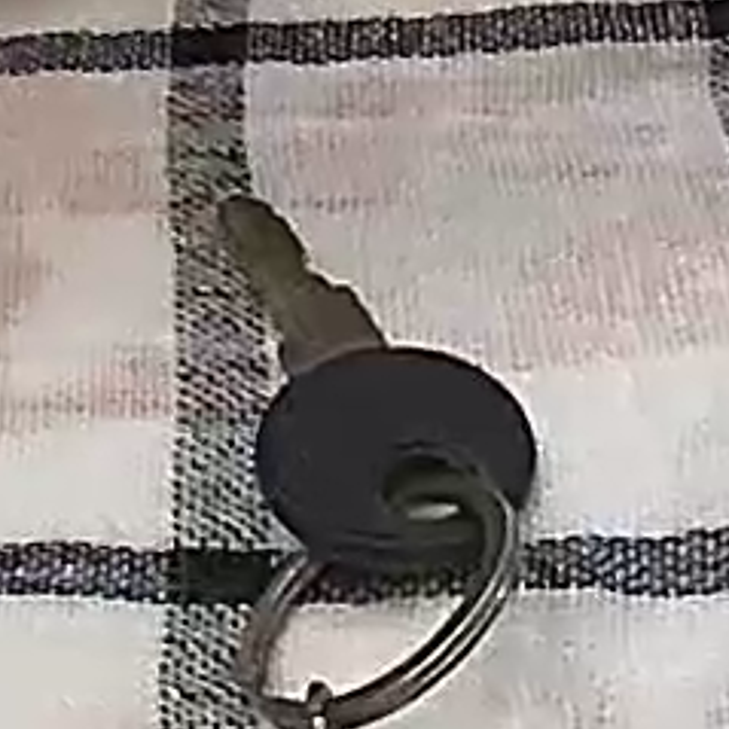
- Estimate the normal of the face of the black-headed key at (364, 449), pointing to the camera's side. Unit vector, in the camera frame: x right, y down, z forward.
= [-0.08, -0.55, -0.83]
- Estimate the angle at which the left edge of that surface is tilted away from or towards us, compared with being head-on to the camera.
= Away from us by 6°.
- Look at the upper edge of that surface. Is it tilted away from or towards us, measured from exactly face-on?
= Away from us.
